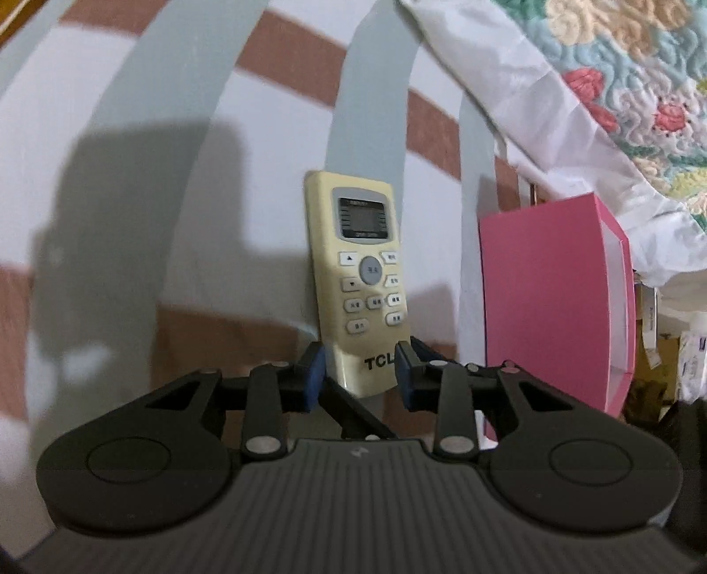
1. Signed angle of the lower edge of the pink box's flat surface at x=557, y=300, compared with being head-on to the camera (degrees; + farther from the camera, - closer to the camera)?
0
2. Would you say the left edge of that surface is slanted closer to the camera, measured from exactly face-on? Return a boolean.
false
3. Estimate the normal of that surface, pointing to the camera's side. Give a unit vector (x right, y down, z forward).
x=-0.80, y=-0.04, z=-0.59
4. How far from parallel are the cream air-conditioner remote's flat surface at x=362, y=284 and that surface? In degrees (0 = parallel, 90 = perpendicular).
88 degrees
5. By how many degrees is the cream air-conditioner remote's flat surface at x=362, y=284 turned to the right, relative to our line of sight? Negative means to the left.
36
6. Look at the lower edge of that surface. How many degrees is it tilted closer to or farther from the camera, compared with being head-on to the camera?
8 degrees closer to the camera
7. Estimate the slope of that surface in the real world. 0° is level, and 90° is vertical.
3 degrees
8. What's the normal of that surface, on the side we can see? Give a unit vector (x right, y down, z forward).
x=0.57, y=-0.10, z=-0.82
